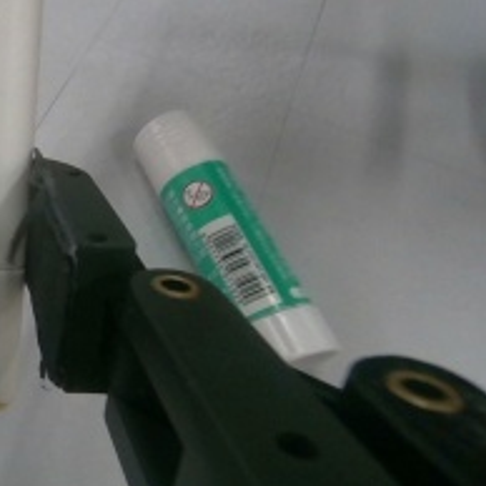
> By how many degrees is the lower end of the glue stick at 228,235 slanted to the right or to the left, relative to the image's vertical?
34 deg right
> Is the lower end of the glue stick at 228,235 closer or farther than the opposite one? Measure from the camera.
closer
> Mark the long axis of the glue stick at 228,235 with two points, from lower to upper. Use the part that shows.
313,360 and 150,122
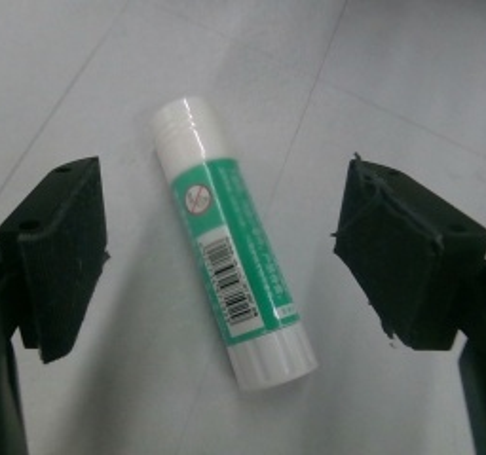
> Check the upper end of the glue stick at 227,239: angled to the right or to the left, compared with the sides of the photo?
left
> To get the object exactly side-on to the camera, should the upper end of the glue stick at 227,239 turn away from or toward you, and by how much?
turn it 14 deg toward me
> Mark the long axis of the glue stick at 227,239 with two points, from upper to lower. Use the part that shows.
172,101 and 285,382
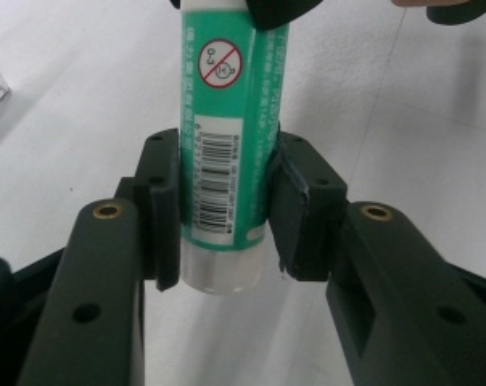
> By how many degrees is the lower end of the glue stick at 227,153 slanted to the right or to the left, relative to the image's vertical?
3 deg left
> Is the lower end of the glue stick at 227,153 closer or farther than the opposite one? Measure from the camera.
farther
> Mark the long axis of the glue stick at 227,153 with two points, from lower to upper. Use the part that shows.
219,293 and 235,0
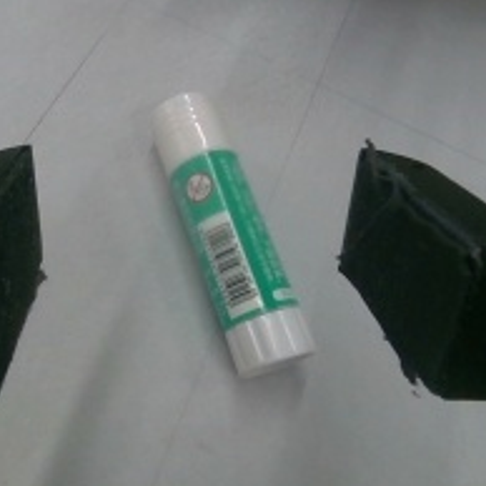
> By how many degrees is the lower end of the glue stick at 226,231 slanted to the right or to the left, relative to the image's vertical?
22 deg right
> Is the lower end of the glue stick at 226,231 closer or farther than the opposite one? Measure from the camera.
closer
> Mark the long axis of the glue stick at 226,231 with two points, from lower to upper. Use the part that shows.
280,366 and 172,98
